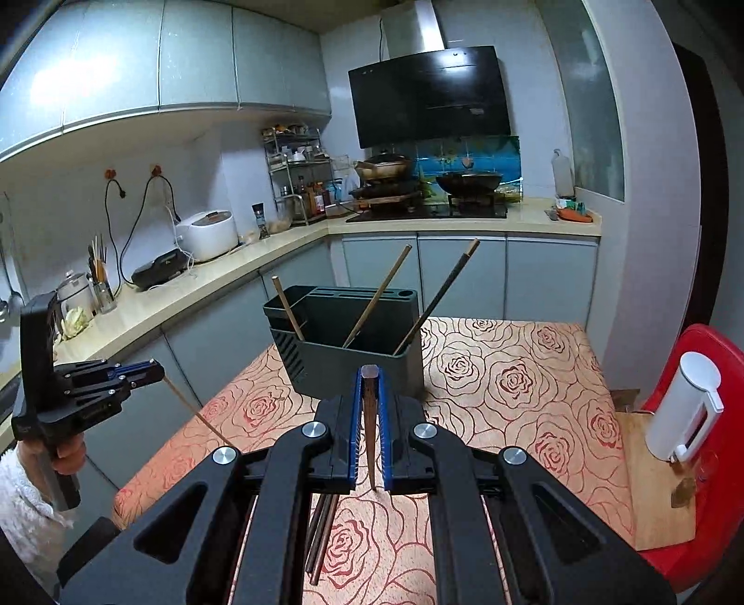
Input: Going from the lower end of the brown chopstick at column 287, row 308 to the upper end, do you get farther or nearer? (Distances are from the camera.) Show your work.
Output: Ends: upper column 273, row 275; lower column 302, row 341
Axis, lower to upper (right, down, forward): (-0.22, -0.82, -0.52)
Result: Nearer
